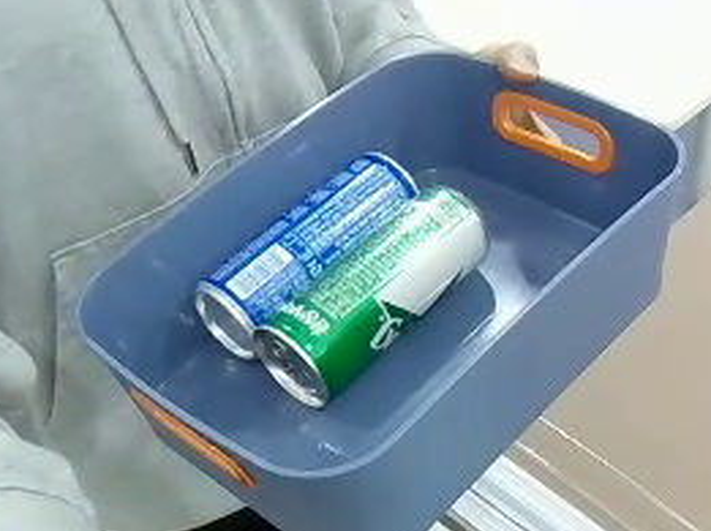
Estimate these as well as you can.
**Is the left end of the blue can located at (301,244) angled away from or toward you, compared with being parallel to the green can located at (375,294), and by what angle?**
0 degrees

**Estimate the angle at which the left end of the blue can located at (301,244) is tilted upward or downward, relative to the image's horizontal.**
39 degrees downward

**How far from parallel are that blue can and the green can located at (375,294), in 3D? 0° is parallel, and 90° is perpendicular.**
1 degree

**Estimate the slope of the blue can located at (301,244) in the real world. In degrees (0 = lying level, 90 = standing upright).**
1 degree

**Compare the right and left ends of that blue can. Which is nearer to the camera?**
The left end

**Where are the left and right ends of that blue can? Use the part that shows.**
(204,325) and (401,165)

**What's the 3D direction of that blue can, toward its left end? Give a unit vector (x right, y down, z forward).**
x=-0.68, y=0.58, z=-0.44

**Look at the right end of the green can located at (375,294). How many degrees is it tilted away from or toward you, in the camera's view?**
26 degrees away from me

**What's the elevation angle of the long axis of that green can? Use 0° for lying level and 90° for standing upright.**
1 degree

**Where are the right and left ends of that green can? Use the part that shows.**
(475,208) and (277,381)

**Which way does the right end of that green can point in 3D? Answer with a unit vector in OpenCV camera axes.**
x=0.68, y=-0.59, z=0.44

